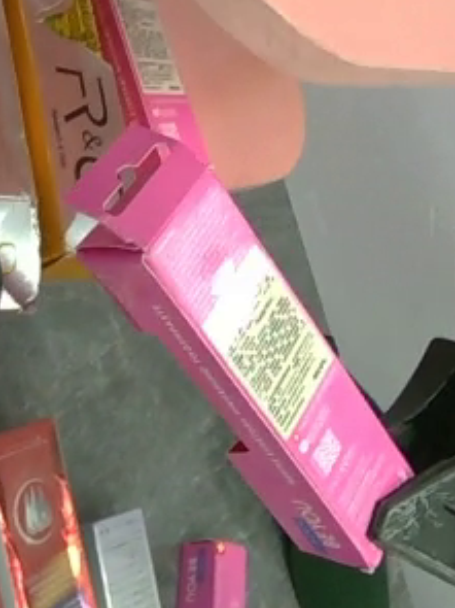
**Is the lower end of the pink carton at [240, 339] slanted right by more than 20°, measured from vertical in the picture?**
Yes

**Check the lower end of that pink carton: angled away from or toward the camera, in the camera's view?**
Away from the camera

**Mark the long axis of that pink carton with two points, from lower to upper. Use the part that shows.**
[391, 554] and [104, 144]

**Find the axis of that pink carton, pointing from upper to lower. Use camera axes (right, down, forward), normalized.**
x=0.49, y=0.69, z=0.53

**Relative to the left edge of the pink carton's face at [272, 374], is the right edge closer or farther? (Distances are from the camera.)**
Farther

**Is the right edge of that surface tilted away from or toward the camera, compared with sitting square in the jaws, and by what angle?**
Away from the camera by 44°

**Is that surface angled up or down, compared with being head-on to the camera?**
Down

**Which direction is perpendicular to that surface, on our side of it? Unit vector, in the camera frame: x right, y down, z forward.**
x=0.69, y=0.09, z=-0.72

